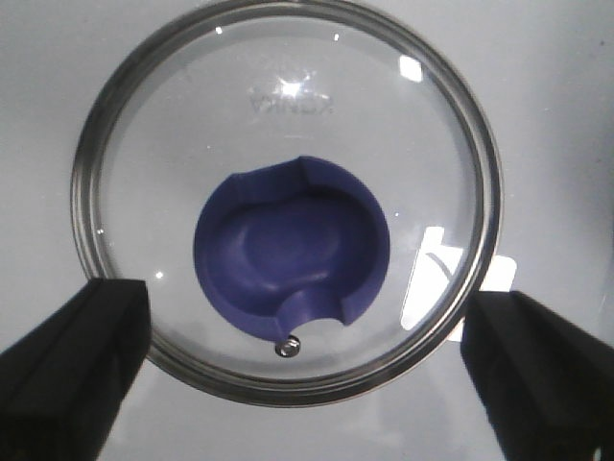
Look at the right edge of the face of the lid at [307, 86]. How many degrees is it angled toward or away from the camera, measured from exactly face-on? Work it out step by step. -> Normal (right, down, forward): (0.05, 0.24, -0.97)
Result: 3° away
